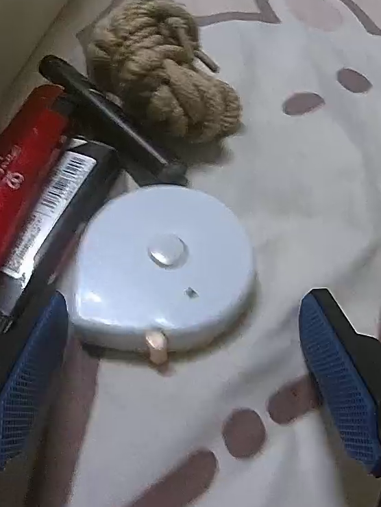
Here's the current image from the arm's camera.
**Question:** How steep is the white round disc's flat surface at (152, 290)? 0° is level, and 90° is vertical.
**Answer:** 1 deg

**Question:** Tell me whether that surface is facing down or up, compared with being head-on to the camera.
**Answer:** up

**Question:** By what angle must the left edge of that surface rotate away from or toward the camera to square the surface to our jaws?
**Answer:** turn it away from the camera by 5 deg

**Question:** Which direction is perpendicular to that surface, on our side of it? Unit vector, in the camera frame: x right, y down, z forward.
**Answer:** (0.09, -0.50, -0.86)

